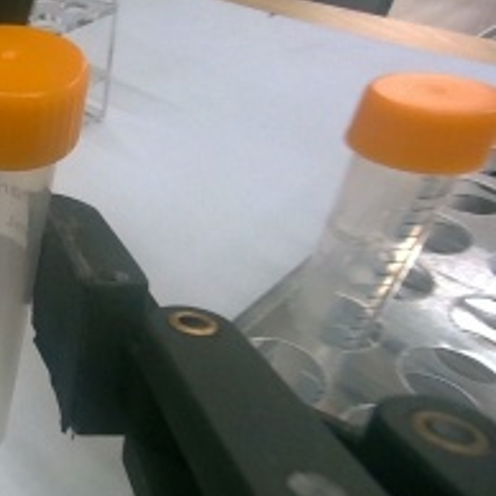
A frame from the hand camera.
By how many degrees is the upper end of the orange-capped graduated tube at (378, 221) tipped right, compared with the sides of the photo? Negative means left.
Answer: 26
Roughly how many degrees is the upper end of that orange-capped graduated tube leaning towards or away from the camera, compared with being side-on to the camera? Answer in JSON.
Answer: {"direction": "towards", "degrees": 31}
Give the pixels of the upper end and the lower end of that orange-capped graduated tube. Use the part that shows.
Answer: (451, 75) and (316, 349)
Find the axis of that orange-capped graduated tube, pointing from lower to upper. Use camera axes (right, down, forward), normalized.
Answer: x=0.23, y=-0.79, z=-0.57
